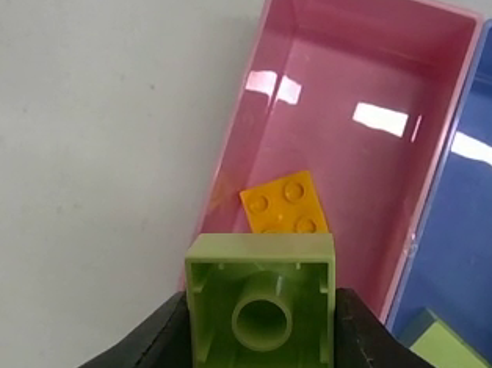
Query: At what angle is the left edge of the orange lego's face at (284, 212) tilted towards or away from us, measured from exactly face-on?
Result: 5° away.
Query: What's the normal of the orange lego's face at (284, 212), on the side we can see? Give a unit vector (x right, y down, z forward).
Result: [-0.15, -0.04, -0.99]
